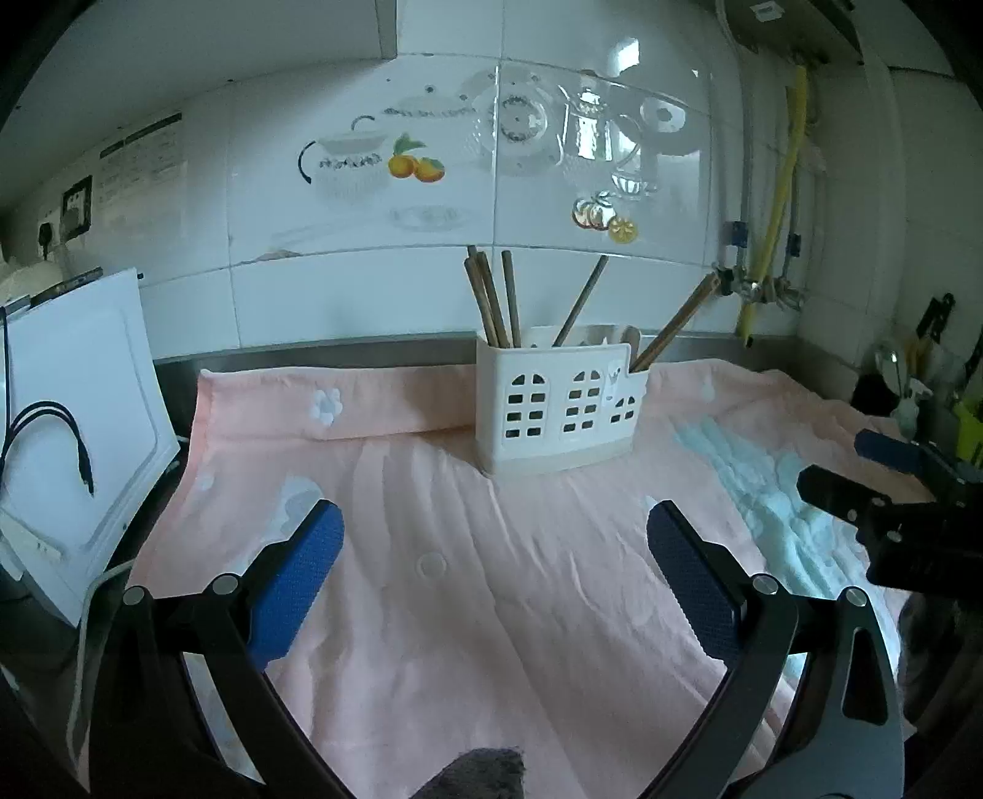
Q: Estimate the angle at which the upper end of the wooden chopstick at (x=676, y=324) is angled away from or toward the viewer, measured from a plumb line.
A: 0°
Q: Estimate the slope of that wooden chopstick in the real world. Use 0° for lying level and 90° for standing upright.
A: 61°
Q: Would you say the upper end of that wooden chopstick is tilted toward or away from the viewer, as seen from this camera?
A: toward
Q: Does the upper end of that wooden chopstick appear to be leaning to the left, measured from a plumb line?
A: nope
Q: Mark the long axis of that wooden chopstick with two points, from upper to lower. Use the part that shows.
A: (x=718, y=273) and (x=632, y=374)
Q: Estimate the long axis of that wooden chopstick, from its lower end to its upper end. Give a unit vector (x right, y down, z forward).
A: x=0.46, y=-0.65, z=-0.60
